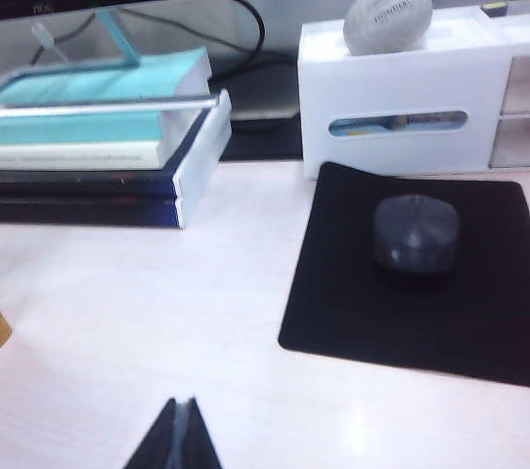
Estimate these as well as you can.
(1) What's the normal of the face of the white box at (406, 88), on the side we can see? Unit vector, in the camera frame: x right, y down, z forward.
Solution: x=-0.10, y=0.65, z=-0.76
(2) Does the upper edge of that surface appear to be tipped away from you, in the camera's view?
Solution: No
